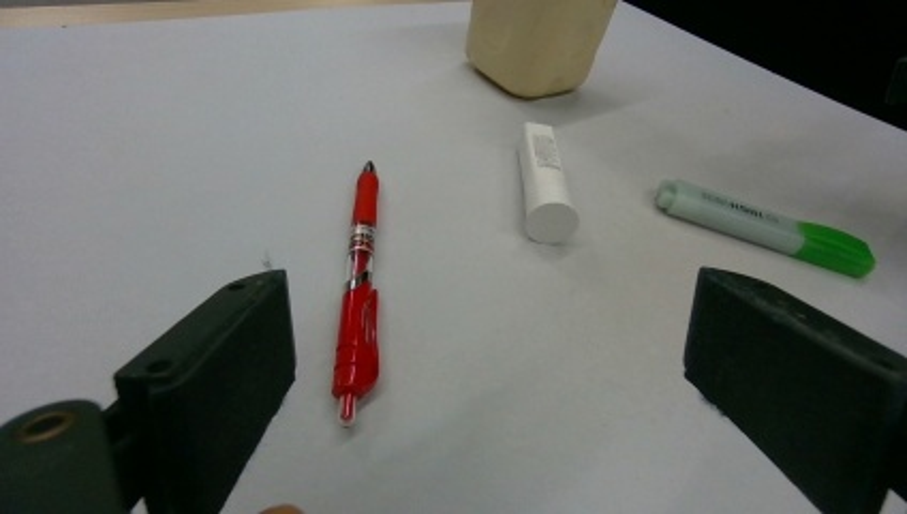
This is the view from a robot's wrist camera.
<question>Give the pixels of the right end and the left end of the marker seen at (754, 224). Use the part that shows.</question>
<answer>(875, 264) and (657, 191)</answer>
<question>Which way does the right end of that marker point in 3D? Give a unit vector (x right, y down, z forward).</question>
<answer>x=0.93, y=0.34, z=-0.11</answer>
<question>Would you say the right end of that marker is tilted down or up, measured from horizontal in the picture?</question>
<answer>down</answer>
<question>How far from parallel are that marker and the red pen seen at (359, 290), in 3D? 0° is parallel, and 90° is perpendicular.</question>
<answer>66 degrees</answer>
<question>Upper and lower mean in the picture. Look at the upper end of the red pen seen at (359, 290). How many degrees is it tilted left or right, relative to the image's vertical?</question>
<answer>right by 3 degrees</answer>
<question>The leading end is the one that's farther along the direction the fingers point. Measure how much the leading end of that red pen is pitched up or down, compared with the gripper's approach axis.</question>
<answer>up by 29 degrees</answer>
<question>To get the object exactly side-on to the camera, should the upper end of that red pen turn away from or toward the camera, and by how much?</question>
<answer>turn it toward the camera by 43 degrees</answer>
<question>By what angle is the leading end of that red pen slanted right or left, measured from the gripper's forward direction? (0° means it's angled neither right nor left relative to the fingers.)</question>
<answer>left by 6 degrees</answer>
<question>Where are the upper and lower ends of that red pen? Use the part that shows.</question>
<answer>(367, 161) and (352, 425)</answer>
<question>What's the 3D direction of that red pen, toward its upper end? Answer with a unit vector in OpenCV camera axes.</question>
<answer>x=-0.09, y=-0.73, z=0.68</answer>
